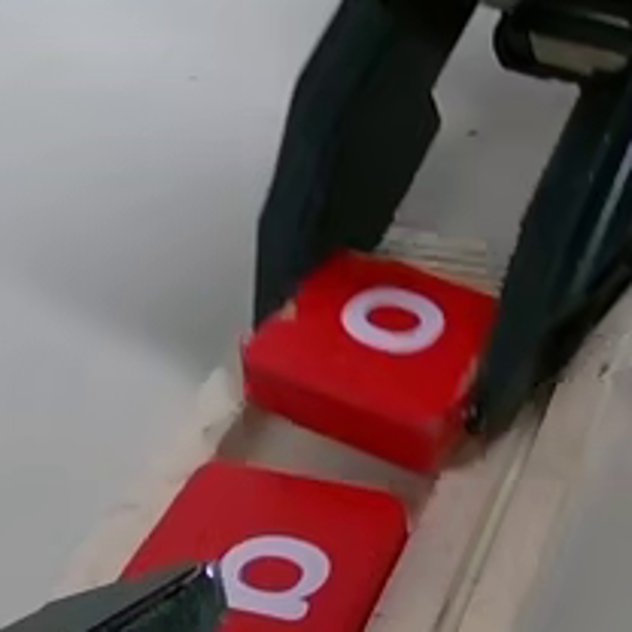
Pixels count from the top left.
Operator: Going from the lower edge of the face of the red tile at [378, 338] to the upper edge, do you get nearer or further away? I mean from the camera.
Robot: Further away
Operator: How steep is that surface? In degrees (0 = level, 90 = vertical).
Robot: 8°
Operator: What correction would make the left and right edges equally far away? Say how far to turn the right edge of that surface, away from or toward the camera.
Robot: Turn it 3° away from the camera
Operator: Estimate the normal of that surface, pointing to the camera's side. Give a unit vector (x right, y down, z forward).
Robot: (-0.08, -0.74, -0.67)
